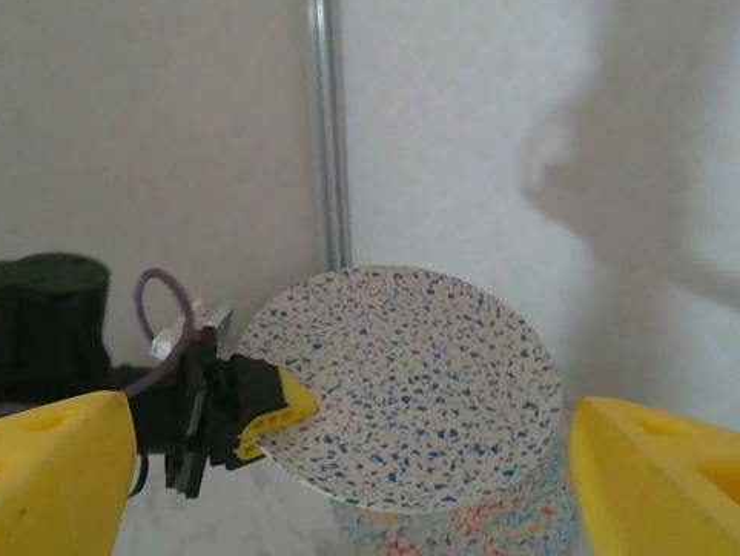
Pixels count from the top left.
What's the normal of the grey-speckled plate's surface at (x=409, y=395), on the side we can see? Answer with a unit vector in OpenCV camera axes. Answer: [0.05, -0.80, -0.60]
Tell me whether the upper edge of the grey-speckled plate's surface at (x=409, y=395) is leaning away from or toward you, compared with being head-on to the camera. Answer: Away
